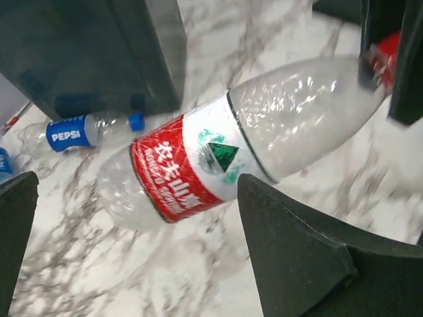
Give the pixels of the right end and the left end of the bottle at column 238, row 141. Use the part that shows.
column 403, row 60 and column 103, row 207
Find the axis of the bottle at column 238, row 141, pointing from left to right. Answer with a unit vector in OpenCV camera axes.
(0.87, -0.43, -0.23)
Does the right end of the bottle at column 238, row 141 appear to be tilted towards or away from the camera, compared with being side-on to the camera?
towards the camera
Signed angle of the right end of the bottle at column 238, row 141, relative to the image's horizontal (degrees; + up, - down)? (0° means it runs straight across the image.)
26
